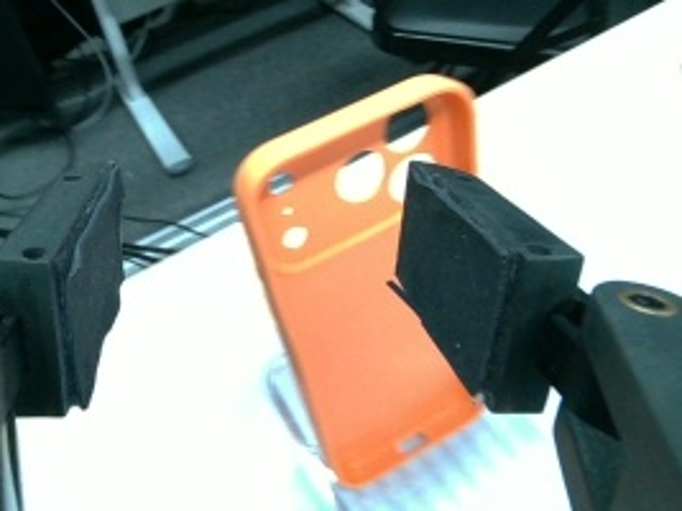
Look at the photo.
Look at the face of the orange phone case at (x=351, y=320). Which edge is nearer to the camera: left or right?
The left edge.

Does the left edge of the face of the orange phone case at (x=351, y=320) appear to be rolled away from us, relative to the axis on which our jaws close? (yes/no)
No.

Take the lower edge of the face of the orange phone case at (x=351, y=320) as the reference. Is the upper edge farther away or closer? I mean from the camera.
Closer.

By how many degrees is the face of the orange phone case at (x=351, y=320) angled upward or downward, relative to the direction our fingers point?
6° downward.

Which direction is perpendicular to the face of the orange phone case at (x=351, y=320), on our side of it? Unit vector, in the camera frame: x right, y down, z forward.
[0.51, 0.45, -0.73]

